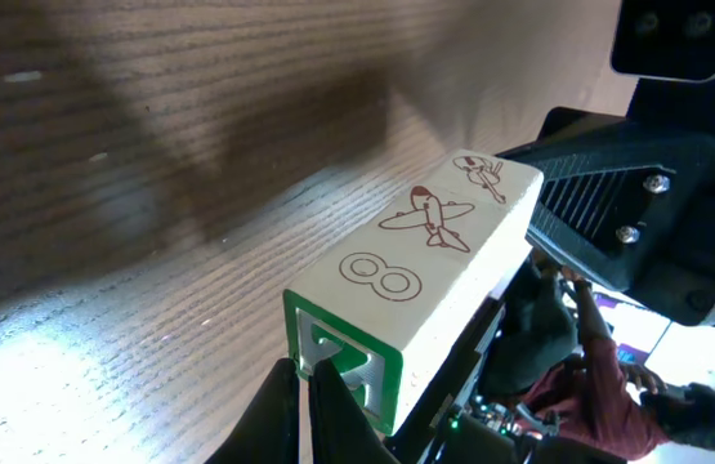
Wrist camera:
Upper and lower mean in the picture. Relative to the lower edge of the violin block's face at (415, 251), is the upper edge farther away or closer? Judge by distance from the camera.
Farther away

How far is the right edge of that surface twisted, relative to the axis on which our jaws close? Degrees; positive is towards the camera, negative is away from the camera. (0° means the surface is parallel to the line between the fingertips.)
-2

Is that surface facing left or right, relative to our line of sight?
Right

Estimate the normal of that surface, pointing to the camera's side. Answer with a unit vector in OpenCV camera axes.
(0.12, -0.75, -0.65)

